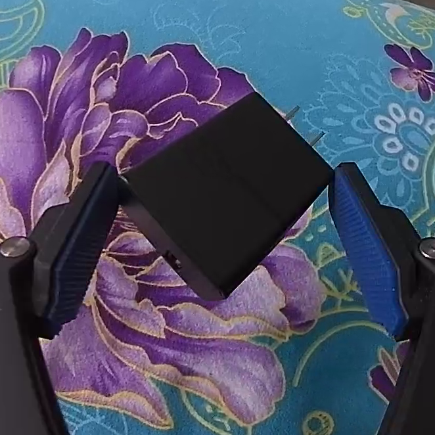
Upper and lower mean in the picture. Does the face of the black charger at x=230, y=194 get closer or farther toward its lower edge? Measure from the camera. Closer.
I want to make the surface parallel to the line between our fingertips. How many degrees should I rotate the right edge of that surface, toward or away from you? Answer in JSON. {"turn": "toward", "degrees": 13}
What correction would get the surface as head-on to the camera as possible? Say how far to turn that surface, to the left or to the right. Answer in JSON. {"turn": "left", "degrees": 16}
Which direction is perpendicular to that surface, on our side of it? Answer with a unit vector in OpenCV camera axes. x=0.24, y=-0.28, z=-0.93
